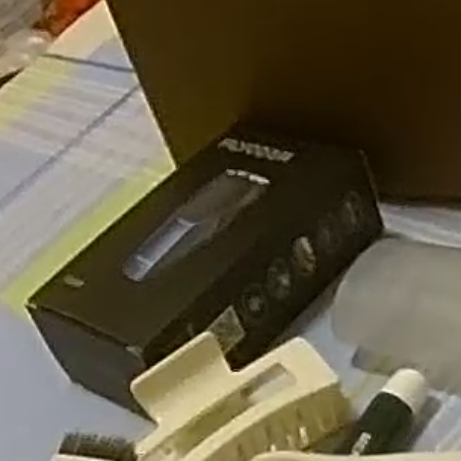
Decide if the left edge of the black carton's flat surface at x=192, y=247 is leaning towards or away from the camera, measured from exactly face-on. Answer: away
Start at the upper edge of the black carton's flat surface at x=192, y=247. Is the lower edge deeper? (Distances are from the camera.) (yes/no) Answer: no
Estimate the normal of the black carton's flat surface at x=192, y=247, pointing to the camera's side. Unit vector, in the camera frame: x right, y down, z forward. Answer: [-0.31, -0.78, -0.54]
